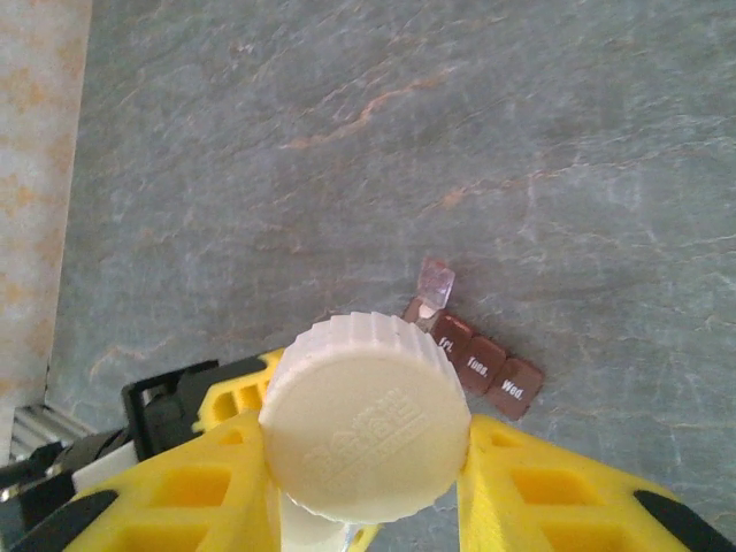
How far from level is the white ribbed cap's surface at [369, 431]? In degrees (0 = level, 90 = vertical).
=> 31°
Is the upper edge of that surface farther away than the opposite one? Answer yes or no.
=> No
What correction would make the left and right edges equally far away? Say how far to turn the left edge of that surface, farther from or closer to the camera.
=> Turn it farther from the camera by 1°
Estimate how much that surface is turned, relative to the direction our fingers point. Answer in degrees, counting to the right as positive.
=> 1
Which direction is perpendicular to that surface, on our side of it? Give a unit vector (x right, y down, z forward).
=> (0.01, 0.24, -0.97)
